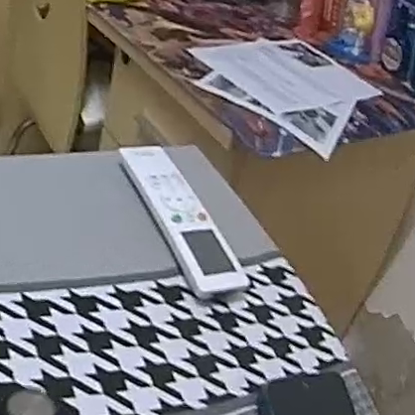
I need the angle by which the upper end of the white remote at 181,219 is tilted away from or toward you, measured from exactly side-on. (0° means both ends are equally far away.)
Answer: away from me by 46 deg
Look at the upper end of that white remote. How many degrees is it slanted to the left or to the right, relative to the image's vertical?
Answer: to the left by 27 deg
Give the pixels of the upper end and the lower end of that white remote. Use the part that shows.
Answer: 136,136 and 220,305
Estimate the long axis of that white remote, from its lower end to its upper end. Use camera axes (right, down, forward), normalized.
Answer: [-0.40, -0.60, 0.69]
